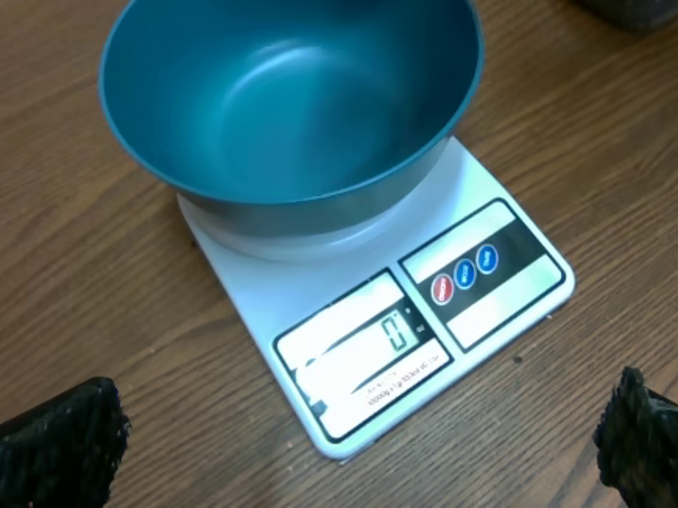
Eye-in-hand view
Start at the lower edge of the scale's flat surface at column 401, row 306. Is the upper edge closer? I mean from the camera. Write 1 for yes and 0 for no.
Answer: 0
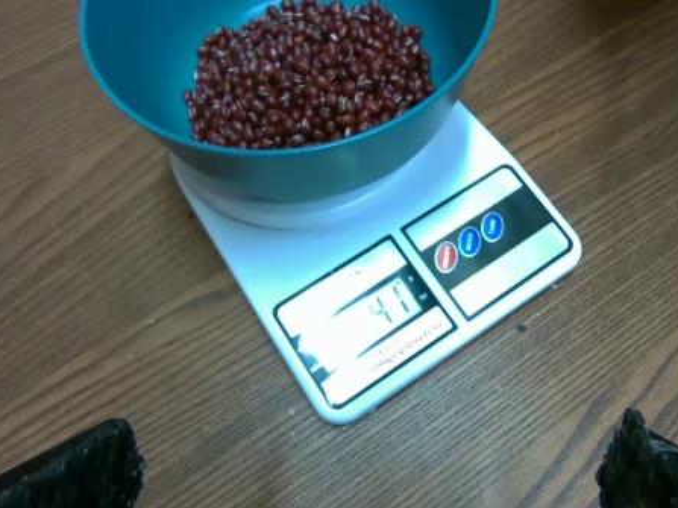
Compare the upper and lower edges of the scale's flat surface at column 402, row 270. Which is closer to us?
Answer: the lower edge
